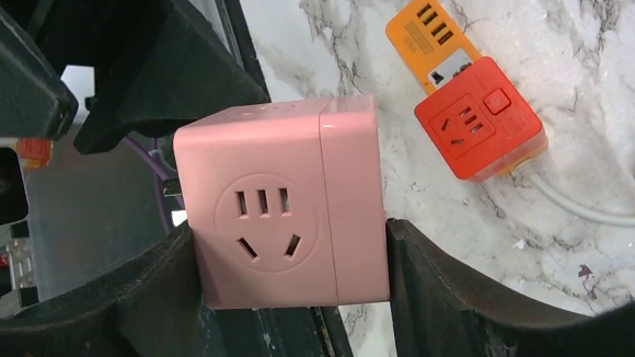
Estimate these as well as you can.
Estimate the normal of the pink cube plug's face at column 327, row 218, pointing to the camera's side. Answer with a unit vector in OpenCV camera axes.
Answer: x=-0.13, y=0.27, z=-0.96
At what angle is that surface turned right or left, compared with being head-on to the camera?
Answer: 6 degrees left
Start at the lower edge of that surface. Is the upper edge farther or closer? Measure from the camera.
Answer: closer
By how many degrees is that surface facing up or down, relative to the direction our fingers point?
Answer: 35 degrees up
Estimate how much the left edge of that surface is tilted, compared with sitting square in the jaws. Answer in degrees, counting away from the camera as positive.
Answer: 6
